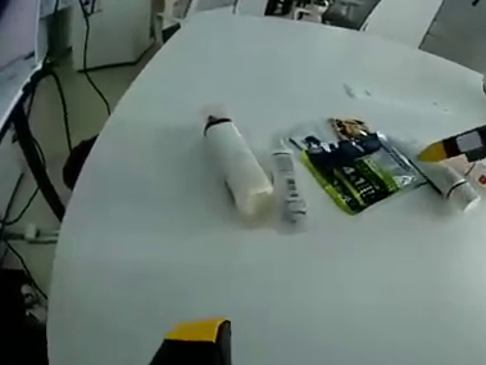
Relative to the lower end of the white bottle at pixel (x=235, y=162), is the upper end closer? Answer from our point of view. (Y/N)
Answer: N
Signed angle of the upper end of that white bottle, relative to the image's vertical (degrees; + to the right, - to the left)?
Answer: -28
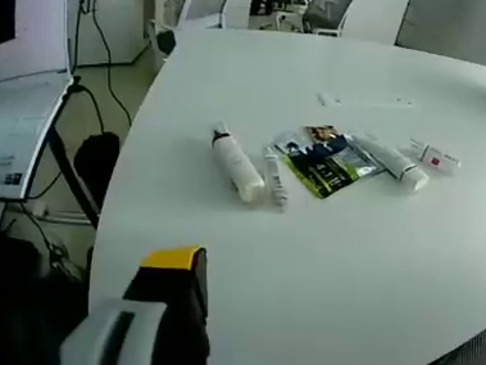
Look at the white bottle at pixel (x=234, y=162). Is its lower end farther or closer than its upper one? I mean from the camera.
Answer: closer
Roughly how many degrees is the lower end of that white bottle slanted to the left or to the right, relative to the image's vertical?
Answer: 32° right
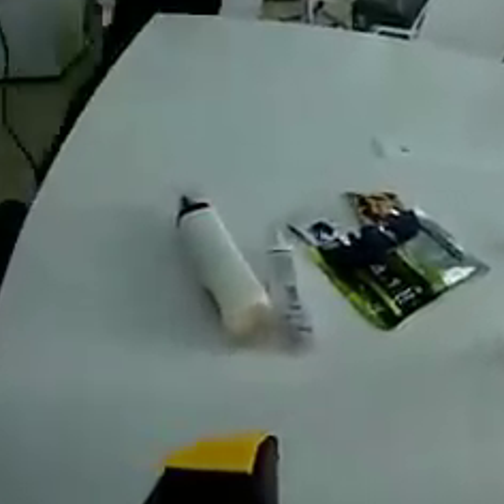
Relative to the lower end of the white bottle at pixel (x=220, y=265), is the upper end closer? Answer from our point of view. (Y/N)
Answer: N
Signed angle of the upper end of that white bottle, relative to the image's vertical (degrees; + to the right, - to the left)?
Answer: -29
